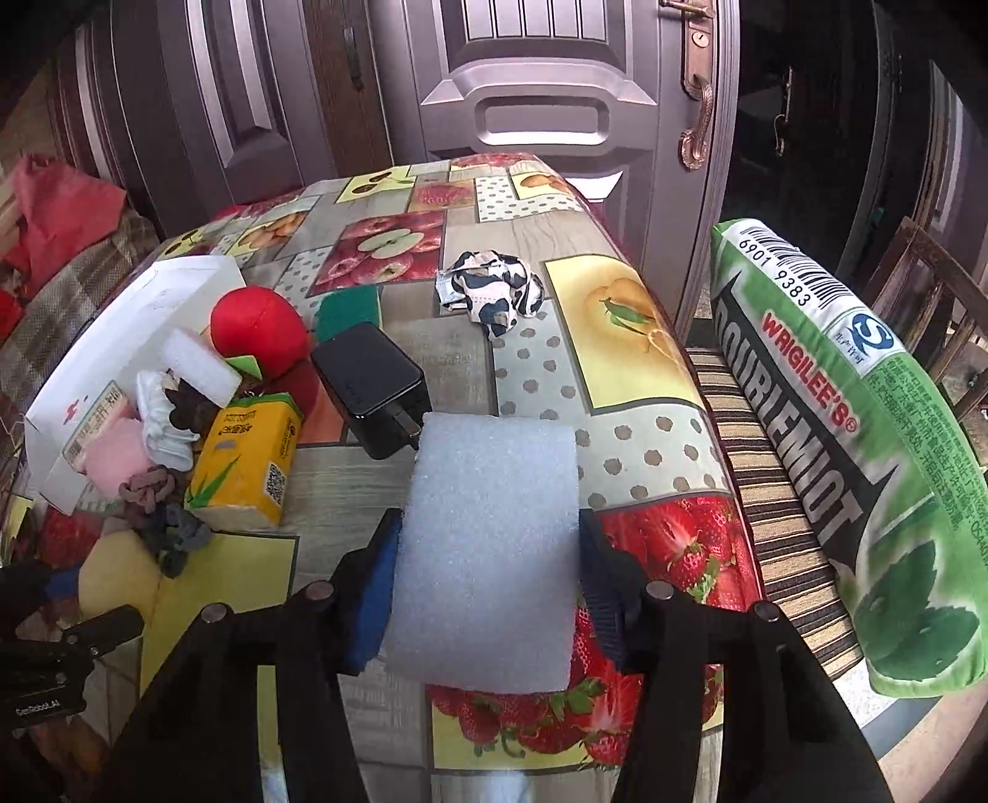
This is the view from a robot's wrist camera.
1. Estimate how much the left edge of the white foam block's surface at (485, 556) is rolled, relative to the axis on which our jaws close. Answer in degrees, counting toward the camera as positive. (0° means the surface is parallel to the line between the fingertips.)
-2
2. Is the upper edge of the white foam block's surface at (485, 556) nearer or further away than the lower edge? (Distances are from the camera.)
further away
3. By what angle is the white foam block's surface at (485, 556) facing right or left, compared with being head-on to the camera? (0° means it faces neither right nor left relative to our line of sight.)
2° left
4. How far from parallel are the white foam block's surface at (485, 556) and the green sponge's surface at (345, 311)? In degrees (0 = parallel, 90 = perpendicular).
3°
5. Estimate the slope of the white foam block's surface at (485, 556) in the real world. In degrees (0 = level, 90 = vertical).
5°
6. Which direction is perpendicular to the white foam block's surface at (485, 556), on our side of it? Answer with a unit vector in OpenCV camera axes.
[-0.02, -0.60, -0.80]
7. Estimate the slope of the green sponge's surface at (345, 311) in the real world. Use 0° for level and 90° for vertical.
3°
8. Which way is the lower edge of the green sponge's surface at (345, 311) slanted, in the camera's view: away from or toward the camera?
toward
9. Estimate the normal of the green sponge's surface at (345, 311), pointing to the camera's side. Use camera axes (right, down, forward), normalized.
[-0.03, -0.64, -0.77]
